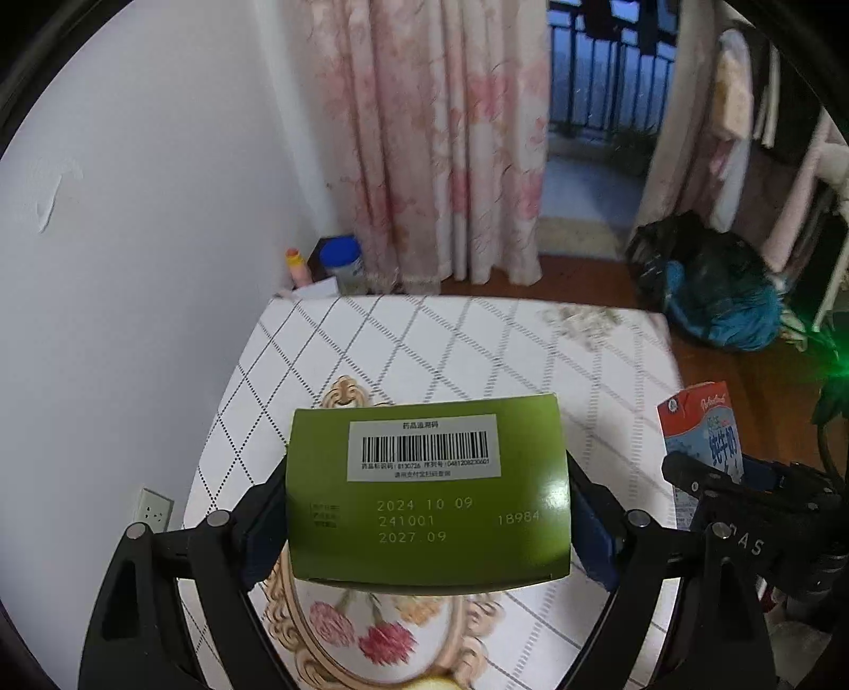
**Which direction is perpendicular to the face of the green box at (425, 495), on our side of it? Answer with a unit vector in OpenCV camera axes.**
x=-0.08, y=-0.45, z=-0.89

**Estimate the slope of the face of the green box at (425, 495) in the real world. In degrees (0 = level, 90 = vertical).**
11 deg

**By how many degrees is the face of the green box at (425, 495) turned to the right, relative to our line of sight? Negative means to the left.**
-4

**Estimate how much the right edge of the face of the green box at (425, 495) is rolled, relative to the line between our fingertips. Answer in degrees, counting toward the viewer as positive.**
5

